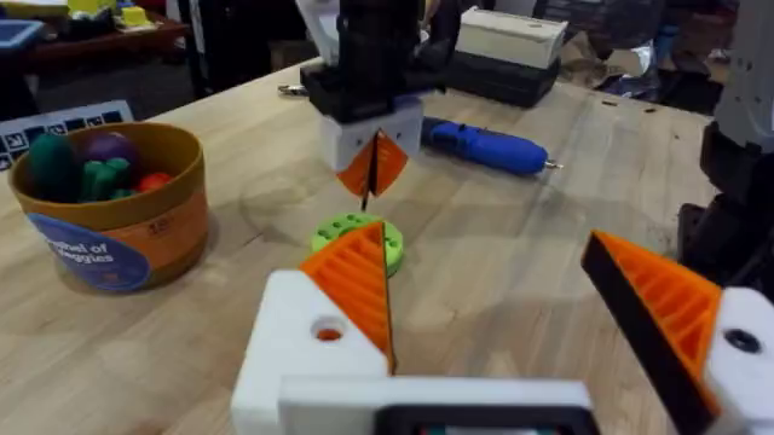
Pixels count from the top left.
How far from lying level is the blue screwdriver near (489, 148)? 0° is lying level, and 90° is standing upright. 1°
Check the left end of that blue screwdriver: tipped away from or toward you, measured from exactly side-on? away
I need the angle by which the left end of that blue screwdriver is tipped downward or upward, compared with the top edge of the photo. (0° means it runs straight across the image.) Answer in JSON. {"direction": "up", "degrees": 16}
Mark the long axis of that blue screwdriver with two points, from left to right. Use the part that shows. (421, 129) and (561, 169)
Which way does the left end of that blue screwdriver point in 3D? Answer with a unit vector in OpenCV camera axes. [-0.86, -0.33, 0.39]
